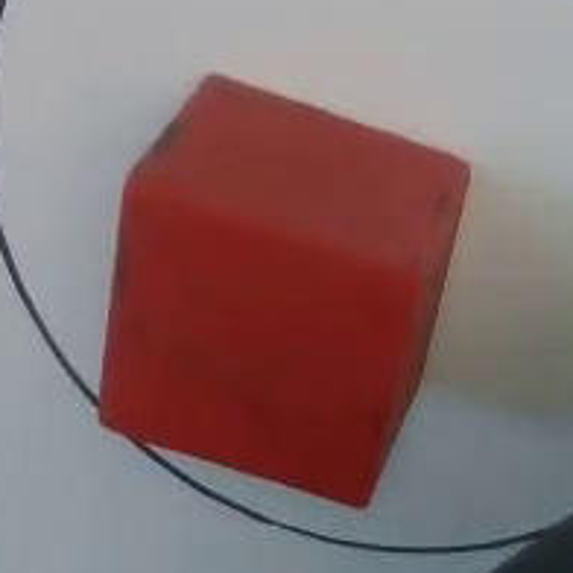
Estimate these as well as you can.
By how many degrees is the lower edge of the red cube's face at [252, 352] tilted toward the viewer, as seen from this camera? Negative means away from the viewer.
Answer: -31
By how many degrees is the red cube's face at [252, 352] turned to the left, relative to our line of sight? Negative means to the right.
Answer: 16
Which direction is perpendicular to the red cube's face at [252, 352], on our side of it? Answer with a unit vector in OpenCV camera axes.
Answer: x=-0.23, y=0.46, z=-0.85
